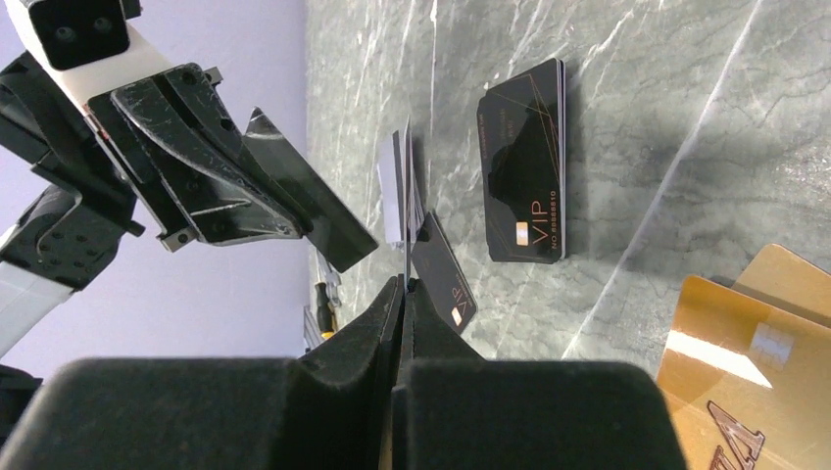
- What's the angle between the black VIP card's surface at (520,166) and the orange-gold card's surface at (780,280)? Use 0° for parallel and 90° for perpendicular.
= 4 deg.
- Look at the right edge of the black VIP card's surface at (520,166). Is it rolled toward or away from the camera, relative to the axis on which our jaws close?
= Toward the camera.
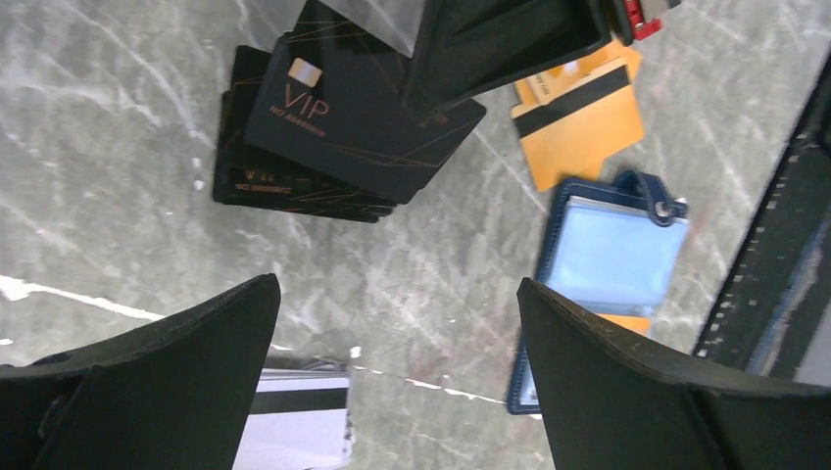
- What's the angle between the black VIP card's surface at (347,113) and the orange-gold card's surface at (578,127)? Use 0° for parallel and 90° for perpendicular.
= 33 deg.
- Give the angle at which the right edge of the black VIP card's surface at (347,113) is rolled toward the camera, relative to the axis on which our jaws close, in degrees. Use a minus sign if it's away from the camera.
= -3
